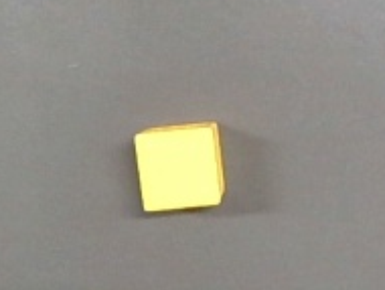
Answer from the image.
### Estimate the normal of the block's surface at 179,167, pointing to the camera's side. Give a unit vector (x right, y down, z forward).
x=-0.09, y=0.04, z=-0.99

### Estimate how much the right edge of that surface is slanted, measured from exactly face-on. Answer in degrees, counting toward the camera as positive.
6

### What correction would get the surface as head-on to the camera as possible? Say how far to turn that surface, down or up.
turn it up by 4°

